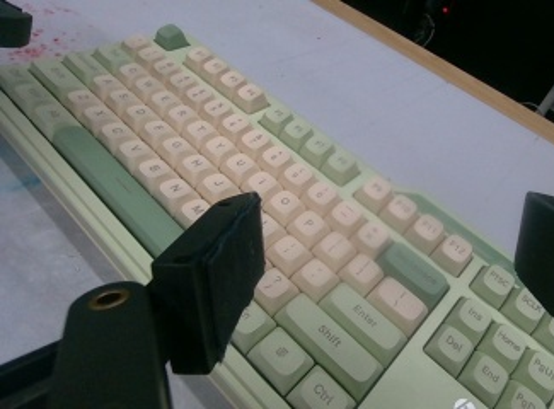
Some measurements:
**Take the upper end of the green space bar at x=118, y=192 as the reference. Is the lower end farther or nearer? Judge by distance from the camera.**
nearer

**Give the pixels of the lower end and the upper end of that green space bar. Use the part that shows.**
x=169, y=246 and x=60, y=129

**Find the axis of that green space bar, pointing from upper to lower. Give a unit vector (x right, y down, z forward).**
(0.66, 0.59, -0.46)

